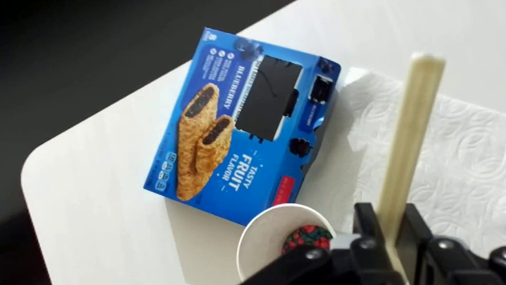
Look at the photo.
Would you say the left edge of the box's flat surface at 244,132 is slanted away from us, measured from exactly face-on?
yes

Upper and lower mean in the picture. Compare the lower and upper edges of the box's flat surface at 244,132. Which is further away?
upper

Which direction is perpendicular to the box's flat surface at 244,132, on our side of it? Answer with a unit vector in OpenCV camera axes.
(-0.32, -0.23, -0.92)

